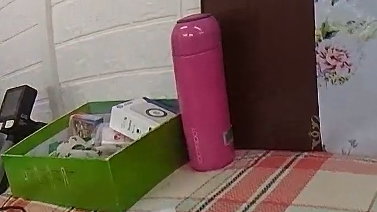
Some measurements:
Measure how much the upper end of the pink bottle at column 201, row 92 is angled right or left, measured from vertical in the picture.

7° left

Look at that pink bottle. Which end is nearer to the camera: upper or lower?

upper

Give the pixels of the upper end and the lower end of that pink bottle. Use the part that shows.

column 194, row 14 and column 213, row 170

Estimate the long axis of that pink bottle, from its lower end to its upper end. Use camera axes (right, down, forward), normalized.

x=-0.18, y=-0.95, z=-0.27

